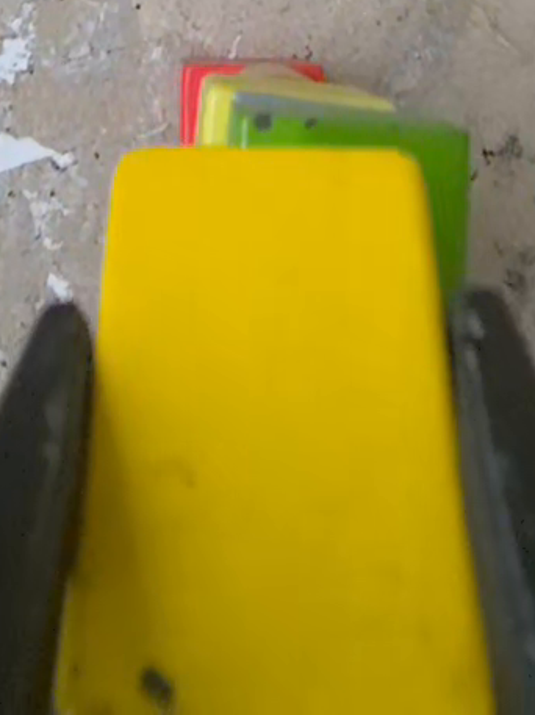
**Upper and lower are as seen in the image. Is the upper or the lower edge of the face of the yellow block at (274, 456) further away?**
Upper

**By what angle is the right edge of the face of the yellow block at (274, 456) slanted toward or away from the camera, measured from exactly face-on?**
Away by 2°

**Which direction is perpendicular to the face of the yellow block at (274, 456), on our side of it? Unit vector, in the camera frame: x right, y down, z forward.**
x=0.02, y=-0.35, z=-0.94

